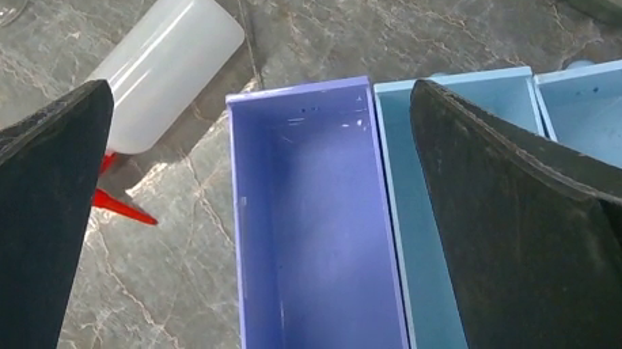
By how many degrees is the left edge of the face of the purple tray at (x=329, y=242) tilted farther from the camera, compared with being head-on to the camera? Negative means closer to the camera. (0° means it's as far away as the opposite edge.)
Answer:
5
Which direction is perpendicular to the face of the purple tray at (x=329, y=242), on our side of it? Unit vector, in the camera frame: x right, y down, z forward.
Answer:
[-0.12, -0.06, -0.99]
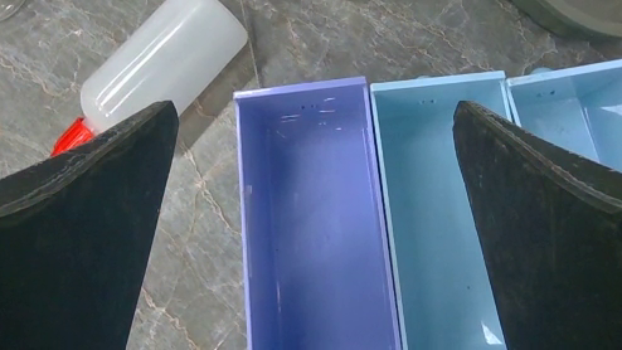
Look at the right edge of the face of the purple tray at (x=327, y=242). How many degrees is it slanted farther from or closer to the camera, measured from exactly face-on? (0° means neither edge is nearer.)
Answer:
2 degrees closer.
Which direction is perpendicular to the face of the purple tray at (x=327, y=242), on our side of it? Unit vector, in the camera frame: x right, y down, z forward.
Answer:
[-0.06, -0.06, -1.00]
